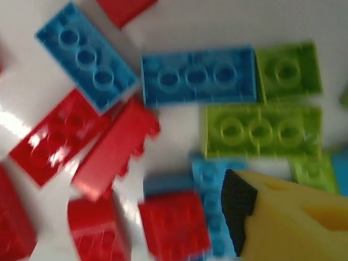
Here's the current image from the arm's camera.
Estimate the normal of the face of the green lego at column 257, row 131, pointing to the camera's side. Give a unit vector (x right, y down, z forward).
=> x=0.10, y=0.27, z=-0.96
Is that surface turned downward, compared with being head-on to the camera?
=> yep
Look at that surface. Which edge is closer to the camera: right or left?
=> the left edge
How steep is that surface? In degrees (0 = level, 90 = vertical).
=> 1°
